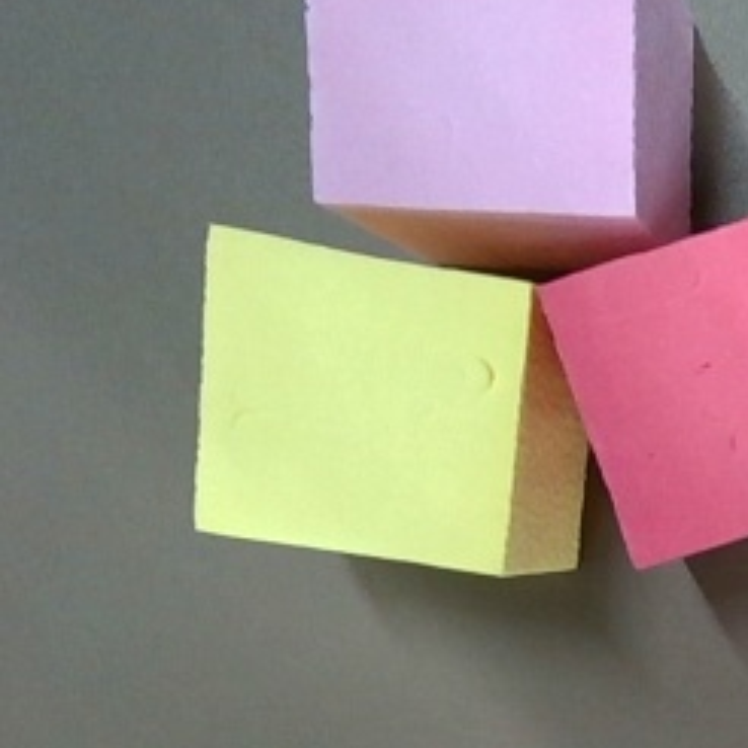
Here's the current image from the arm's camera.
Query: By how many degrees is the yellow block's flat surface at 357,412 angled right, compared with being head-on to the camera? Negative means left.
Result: -22
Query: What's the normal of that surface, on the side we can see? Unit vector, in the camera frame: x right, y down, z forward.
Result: [-0.36, -0.10, -0.93]
